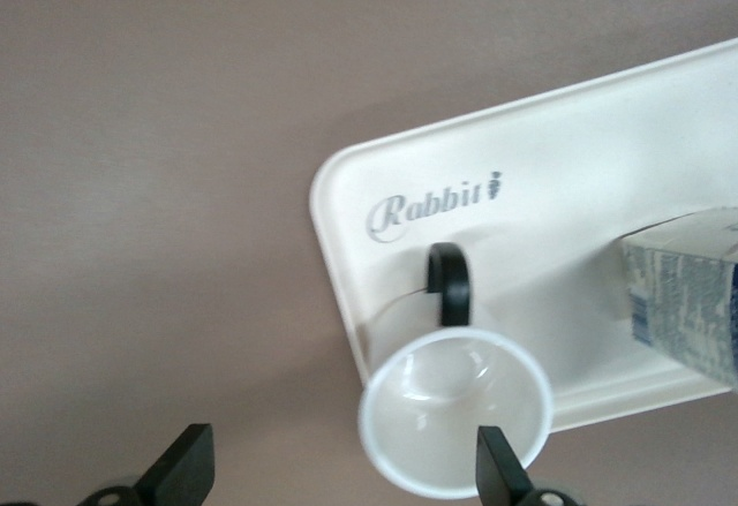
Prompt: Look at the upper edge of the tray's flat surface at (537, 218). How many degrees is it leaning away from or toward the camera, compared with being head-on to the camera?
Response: toward the camera by 8°

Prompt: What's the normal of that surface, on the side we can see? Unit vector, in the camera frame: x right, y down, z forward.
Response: (-0.01, 0.20, -0.98)

